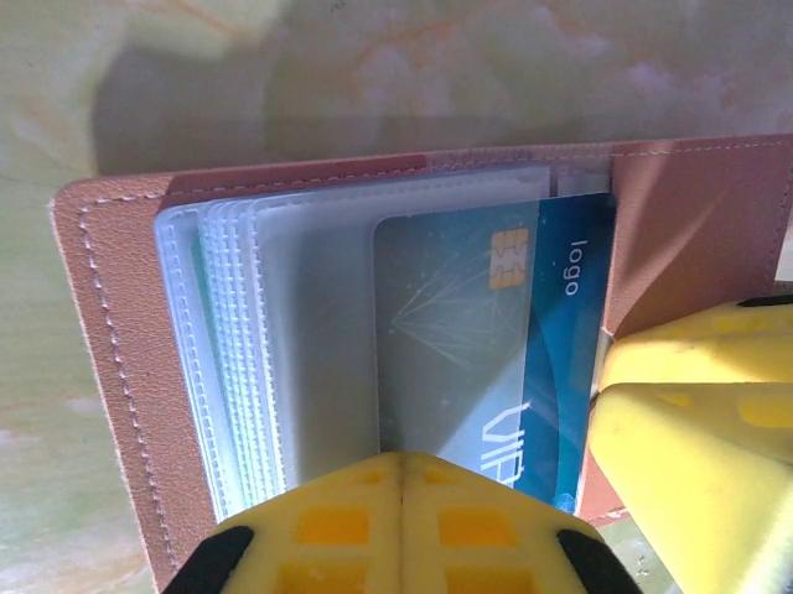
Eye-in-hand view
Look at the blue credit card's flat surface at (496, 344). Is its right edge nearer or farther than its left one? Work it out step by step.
Normal (right, down, forward): (0.43, 0.29, -0.86)
Result: Farther.
